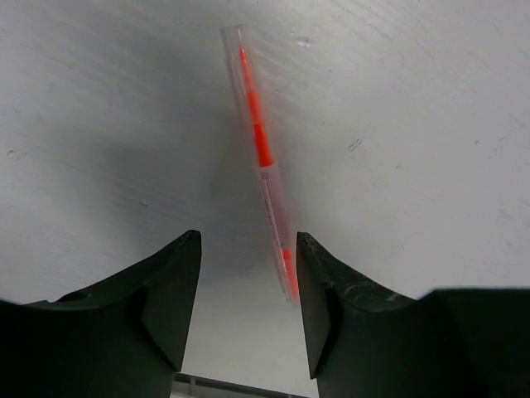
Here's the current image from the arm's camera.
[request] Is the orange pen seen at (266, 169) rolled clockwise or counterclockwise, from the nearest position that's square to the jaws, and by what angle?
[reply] 12 degrees CCW
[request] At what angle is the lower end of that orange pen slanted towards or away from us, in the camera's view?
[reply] 35 degrees away
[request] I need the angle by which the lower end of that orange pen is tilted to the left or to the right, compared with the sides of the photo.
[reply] 13 degrees right
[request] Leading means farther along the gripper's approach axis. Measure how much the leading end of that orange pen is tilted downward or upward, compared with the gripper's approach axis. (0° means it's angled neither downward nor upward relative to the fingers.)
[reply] 75 degrees up
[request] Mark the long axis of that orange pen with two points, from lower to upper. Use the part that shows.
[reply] (295, 302) and (234, 26)
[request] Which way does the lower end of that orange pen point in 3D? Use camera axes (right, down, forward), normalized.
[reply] [0.19, 0.80, 0.57]
